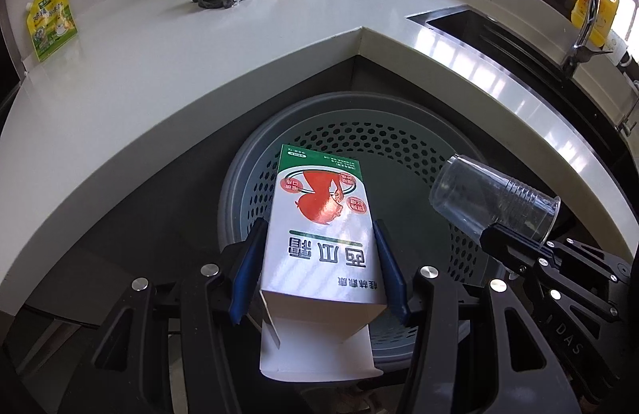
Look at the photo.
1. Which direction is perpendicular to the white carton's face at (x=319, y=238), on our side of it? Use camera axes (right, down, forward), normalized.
x=0.27, y=-0.68, z=-0.68
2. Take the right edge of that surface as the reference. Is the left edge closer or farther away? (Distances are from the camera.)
closer
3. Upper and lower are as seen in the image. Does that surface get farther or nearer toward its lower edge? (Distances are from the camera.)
nearer
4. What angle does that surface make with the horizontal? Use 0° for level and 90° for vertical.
22°
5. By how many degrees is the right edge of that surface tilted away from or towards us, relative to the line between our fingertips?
away by 15°
